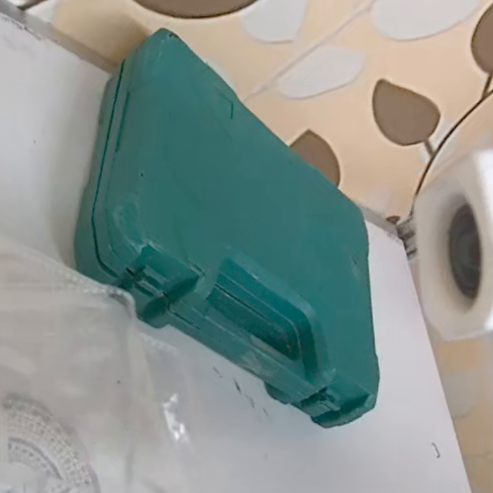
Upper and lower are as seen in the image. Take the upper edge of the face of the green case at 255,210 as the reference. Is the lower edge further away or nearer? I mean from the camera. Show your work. Normal (right, down, forward): [0.71, -0.43, -0.55]
Result: Nearer.
